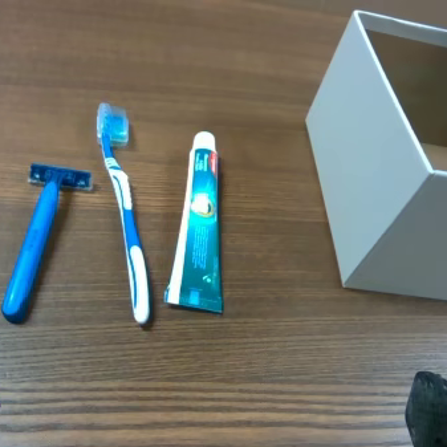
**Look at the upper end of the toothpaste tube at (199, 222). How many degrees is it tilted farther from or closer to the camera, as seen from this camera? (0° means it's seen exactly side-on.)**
36° farther from the camera

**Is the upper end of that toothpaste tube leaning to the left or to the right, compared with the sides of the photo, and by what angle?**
3° to the right

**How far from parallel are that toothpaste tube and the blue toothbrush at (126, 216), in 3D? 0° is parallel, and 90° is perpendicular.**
18°

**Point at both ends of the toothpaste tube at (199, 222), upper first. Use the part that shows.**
(204, 132) and (194, 310)

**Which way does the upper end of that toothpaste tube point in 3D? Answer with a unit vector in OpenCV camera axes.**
[0.02, -0.83, 0.56]

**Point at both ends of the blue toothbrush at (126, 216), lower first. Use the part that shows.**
(147, 324) and (104, 103)

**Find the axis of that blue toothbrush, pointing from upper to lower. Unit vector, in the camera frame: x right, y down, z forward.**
[0.28, 0.75, -0.60]

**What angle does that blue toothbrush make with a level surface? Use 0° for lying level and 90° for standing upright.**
1°

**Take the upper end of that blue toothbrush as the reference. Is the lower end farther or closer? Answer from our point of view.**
Closer

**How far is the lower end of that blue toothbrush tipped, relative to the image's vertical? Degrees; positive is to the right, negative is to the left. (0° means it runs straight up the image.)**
11

